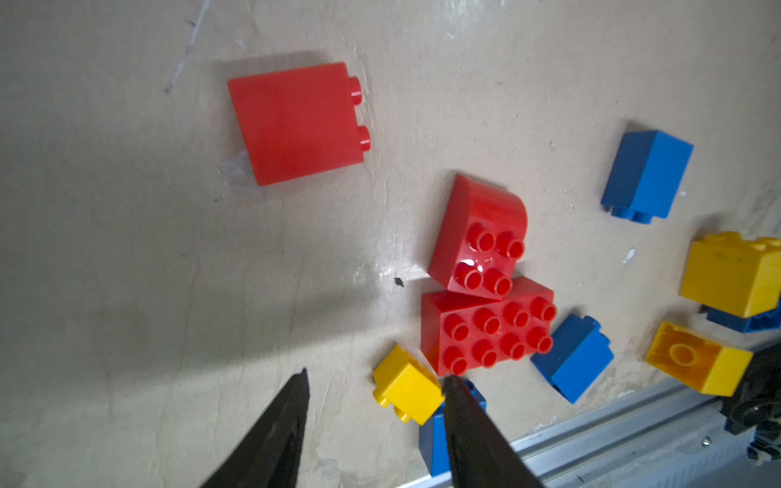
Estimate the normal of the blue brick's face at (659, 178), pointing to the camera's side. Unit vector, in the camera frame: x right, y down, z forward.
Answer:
(0.29, 0.25, -0.93)
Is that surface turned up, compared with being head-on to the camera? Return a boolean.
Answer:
False
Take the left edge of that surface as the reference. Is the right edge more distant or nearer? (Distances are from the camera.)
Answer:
More distant.
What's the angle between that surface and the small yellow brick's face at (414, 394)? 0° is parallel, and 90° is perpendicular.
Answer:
1°.
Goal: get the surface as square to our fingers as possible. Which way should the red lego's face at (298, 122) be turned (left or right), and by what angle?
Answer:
Turn it left by 16°.
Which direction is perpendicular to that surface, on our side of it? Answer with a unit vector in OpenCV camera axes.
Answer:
(0.32, 0.26, -0.91)
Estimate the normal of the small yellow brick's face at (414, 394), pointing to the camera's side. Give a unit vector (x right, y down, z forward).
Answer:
(0.31, 0.23, -0.92)
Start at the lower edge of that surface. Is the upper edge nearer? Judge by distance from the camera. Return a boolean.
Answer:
True
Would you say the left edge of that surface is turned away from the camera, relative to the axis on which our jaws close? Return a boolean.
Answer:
False
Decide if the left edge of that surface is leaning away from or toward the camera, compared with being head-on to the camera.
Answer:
Toward.
